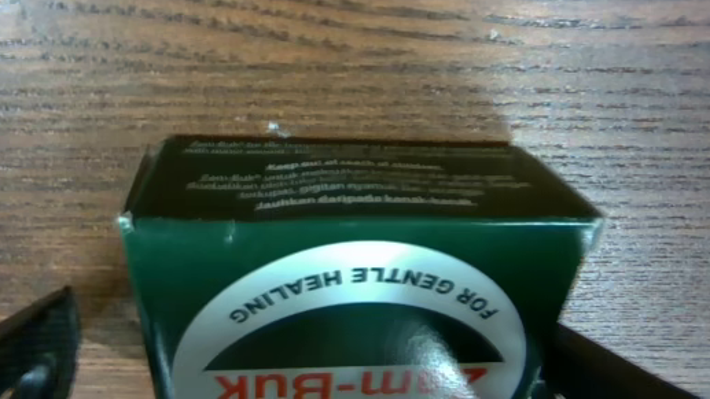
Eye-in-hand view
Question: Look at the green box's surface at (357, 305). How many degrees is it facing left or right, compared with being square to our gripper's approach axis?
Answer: 3 deg right.

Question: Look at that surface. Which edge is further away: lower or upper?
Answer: The lower edge.

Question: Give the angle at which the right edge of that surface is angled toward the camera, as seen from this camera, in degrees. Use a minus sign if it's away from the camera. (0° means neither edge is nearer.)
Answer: -13

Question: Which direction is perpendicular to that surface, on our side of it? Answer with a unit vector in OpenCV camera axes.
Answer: (0.18, 0.48, -0.86)

